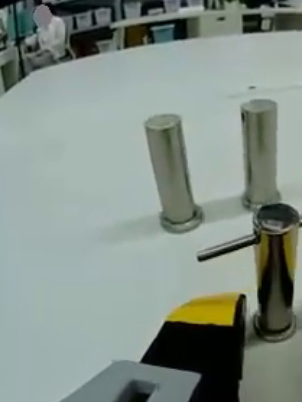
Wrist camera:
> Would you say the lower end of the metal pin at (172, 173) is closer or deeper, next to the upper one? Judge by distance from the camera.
deeper
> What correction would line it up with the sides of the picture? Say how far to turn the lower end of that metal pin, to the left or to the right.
turn it 11° left
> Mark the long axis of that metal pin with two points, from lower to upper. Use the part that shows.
(184, 232) and (162, 114)
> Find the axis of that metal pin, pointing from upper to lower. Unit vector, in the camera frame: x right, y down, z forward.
(0.21, 0.80, 0.56)
